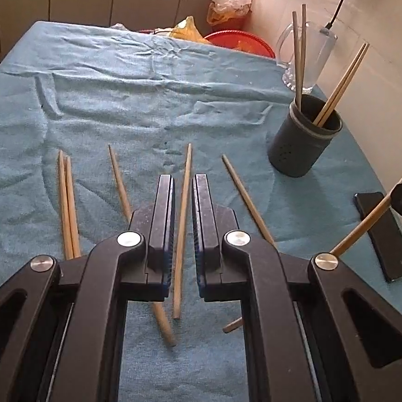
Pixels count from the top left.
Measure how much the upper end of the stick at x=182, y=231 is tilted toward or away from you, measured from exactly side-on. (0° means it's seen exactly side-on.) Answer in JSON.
{"direction": "away", "degrees": 31}
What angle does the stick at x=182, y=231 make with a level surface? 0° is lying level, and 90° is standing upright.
0°
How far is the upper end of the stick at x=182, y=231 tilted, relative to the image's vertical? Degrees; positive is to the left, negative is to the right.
-5
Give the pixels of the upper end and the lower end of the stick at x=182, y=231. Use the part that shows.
x=189, y=143 and x=174, y=319
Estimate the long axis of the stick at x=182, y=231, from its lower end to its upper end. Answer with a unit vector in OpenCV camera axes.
(0.03, -0.82, 0.57)
